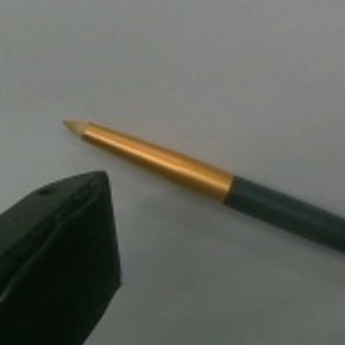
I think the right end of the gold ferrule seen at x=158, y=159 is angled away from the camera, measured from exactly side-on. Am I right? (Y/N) N
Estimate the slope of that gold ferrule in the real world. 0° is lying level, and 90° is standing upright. 1 degree
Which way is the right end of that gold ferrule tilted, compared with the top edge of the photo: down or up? down
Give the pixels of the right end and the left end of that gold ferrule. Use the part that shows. x=230, y=188 and x=81, y=128
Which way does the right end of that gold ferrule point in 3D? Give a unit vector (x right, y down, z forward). (0.92, 0.38, -0.11)
